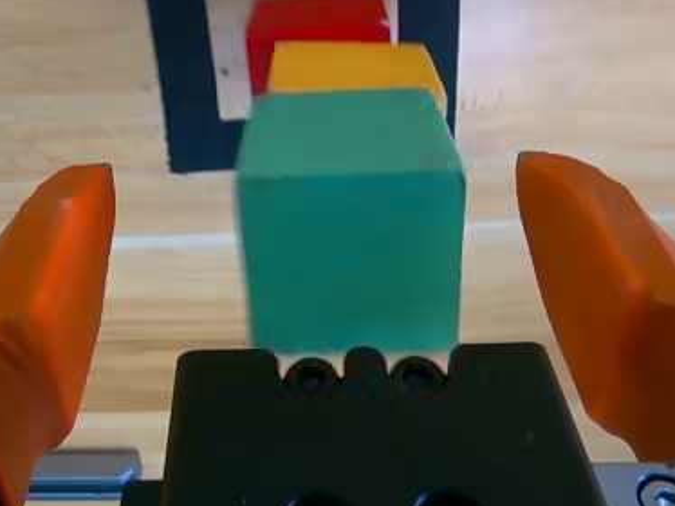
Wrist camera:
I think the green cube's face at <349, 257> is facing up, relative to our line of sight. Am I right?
no

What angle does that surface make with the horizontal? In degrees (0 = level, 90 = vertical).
8°

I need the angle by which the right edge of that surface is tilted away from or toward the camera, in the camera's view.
away from the camera by 4°

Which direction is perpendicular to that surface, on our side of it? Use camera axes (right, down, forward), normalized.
(0.05, 0.44, -0.90)

